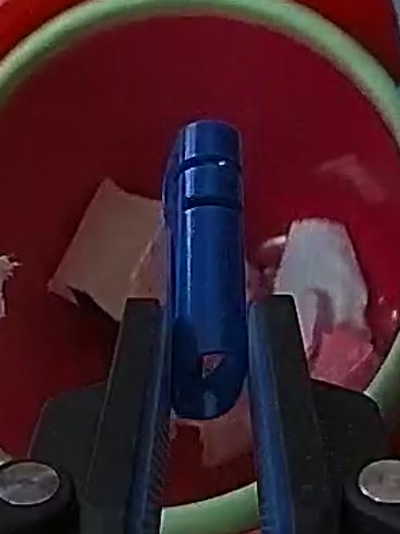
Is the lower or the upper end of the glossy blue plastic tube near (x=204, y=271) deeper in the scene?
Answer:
Upper
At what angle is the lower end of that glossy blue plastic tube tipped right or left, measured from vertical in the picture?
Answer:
1 degree right
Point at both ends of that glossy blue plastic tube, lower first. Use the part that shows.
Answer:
(x=207, y=422) and (x=202, y=120)
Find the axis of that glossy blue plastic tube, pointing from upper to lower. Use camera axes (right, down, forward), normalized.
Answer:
[0.01, 0.91, -0.42]
